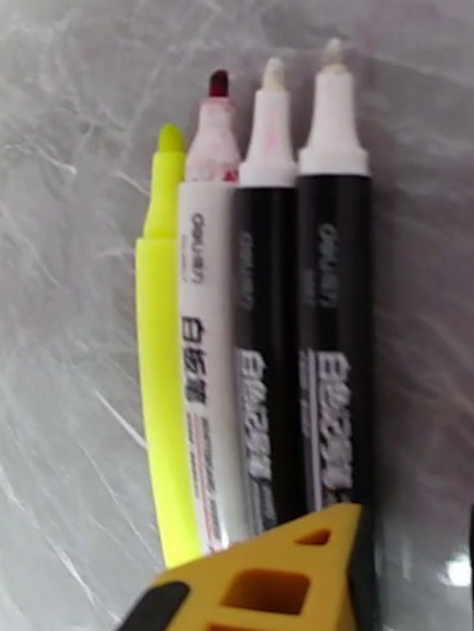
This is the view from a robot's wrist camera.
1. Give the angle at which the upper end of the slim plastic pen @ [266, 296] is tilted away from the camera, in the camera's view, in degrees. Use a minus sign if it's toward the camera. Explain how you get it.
Ends: upper [274, 58]; lower [277, 532]
Axis, lower to upper (right, down, forward): (-0.01, -0.99, -0.11)
Result: -5
